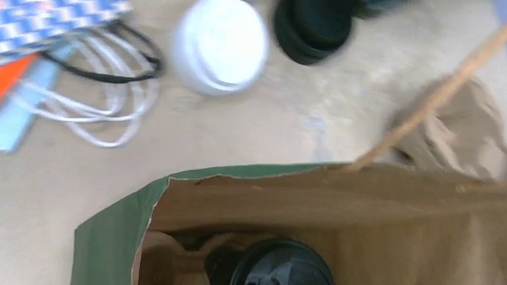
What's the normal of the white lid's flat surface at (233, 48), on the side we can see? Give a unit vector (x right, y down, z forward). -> x=0.55, y=-0.12, z=-0.83
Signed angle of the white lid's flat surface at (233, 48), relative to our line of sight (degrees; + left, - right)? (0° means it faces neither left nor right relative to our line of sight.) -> -32
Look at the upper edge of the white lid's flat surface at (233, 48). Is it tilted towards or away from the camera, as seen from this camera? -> Away from the camera
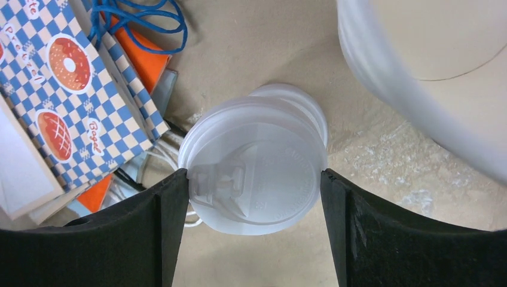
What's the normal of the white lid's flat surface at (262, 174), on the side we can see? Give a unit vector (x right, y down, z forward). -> x=0.00, y=0.37, z=-0.93
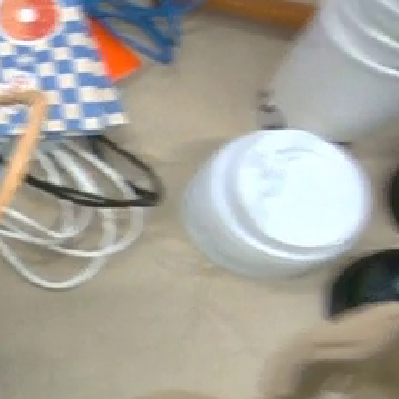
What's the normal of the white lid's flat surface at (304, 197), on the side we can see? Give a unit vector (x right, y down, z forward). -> x=0.47, y=-0.34, z=-0.82
